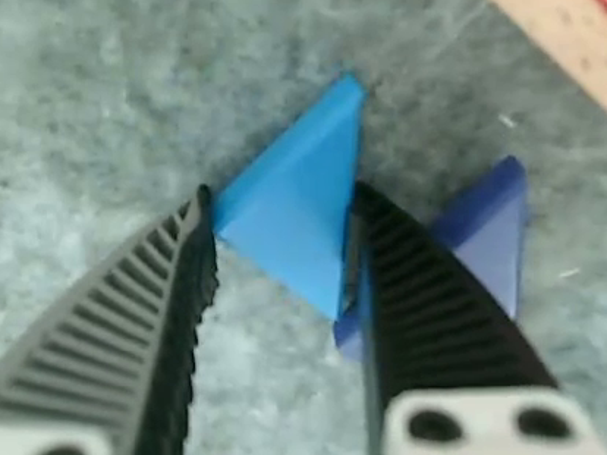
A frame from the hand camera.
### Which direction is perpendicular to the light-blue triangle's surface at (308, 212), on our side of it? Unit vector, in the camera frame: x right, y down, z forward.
[0.16, 0.60, -0.79]

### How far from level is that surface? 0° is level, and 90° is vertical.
6 deg

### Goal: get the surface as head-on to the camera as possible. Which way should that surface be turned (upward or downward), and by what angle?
turn it upward by 36 deg

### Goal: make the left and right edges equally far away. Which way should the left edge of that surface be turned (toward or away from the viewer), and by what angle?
turn it away from the viewer by 12 deg

